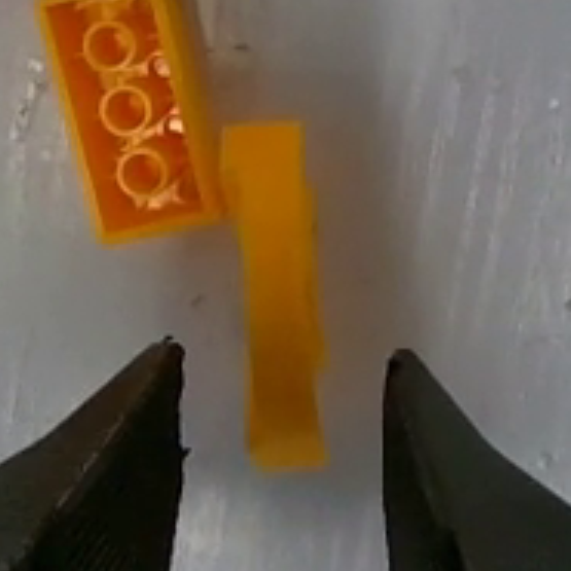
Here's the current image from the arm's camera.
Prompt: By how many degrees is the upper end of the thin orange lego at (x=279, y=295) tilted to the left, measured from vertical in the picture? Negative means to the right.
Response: 5

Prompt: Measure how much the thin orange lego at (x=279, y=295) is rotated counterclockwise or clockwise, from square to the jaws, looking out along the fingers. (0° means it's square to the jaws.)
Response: 8° CCW

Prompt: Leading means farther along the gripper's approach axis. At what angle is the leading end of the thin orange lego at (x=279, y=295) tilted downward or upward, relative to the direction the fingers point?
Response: 46° up

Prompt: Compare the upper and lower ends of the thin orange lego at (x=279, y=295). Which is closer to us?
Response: Upper

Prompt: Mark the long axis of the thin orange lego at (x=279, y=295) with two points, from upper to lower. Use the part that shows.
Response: (x=263, y=122) and (x=294, y=469)

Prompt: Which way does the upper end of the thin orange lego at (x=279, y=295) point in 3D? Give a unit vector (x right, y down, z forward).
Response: x=-0.09, y=-0.99, z=-0.14

